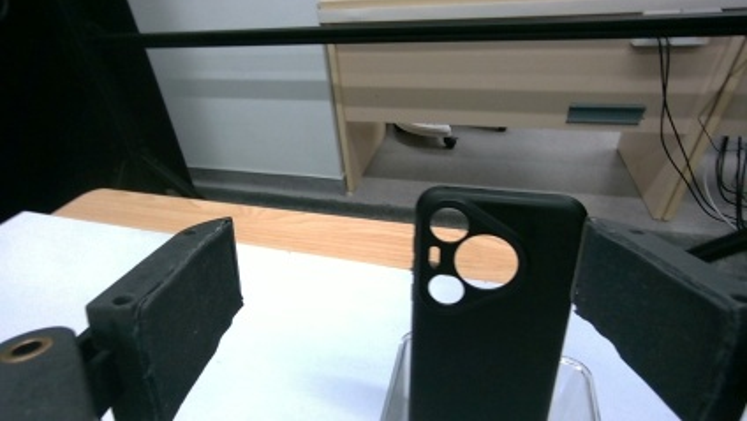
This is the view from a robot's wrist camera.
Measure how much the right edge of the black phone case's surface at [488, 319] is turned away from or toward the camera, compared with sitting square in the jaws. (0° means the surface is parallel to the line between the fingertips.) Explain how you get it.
Normal (right, down, forward): (-0.24, 0.36, -0.90)
Line between the fingertips: (1.00, 0.01, 0.01)
Result: 14 degrees toward
